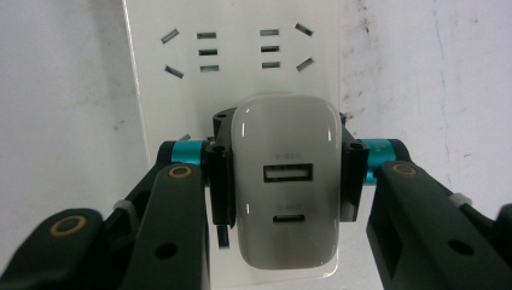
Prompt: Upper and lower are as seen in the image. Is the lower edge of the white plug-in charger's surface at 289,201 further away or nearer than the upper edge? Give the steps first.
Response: Normal (right, down, forward): x=-0.01, y=0.23, z=-0.97
Result: further away

